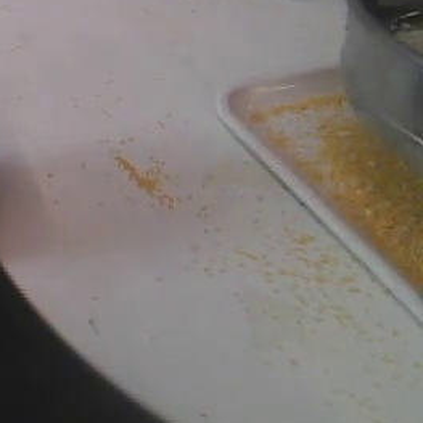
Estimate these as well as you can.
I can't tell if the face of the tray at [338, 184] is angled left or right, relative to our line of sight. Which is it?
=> right
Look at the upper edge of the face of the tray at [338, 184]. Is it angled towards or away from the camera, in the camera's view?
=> away from the camera
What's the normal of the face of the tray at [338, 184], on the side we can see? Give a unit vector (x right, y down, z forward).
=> x=0.16, y=-0.76, z=-0.63
